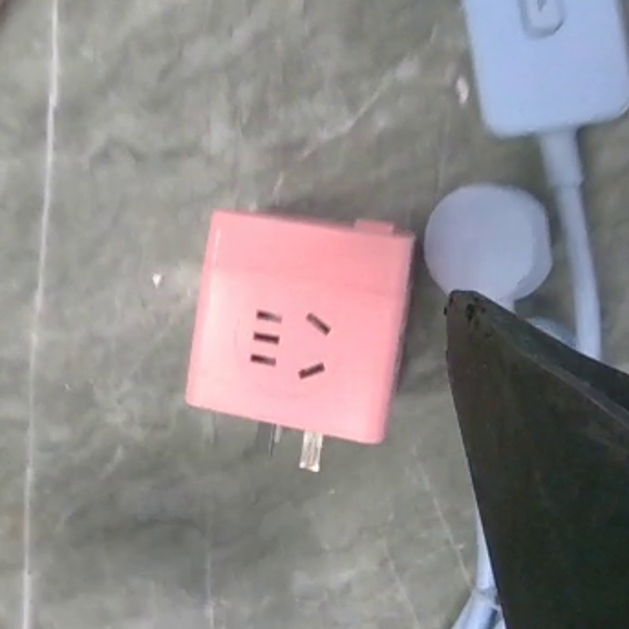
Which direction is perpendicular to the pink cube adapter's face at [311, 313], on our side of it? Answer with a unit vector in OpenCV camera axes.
x=-0.16, y=0.11, z=-0.98
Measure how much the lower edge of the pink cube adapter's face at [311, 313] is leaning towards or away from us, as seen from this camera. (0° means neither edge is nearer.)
away by 6 degrees
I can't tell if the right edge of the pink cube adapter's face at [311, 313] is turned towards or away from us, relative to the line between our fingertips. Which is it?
towards
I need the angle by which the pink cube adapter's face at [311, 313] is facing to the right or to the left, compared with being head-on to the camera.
left by 10 degrees
